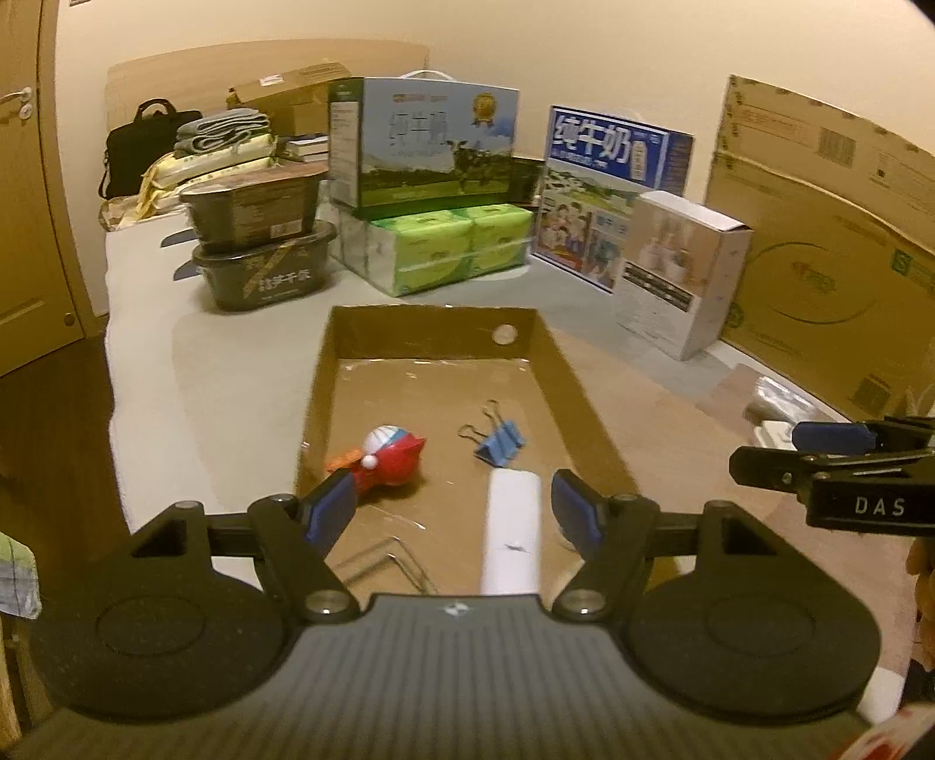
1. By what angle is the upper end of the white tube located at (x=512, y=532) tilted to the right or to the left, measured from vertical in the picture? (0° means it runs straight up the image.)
1 degree right
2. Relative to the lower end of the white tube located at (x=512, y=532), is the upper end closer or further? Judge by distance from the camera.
further
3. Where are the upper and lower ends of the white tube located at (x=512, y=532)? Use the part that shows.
(x=512, y=469) and (x=510, y=595)
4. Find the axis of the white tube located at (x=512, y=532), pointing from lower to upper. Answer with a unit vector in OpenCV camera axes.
x=0.08, y=-0.50, z=0.86
